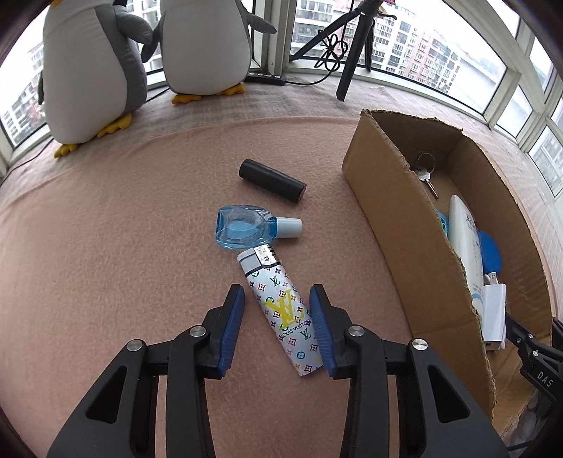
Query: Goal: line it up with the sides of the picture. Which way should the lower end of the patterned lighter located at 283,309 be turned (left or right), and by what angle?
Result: turn it 25° left
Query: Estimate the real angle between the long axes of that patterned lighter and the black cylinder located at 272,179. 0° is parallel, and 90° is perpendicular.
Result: 37°
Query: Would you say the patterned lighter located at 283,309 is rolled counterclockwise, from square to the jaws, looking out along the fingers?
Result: yep
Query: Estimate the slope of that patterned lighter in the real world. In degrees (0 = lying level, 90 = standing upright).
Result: 0°
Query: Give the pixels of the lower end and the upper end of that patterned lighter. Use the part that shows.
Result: 313,371 and 255,246
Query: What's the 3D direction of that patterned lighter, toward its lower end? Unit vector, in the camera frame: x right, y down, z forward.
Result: x=0.41, y=0.80, z=-0.43
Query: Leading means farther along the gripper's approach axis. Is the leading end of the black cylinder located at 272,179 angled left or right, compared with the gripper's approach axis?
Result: left
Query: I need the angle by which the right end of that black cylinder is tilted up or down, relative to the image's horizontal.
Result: 25° down
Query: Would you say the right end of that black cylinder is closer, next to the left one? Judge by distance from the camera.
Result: yep
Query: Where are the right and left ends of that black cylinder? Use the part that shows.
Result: 303,194 and 240,165
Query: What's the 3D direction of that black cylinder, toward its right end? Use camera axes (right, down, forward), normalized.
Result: x=0.87, y=0.46, z=-0.15
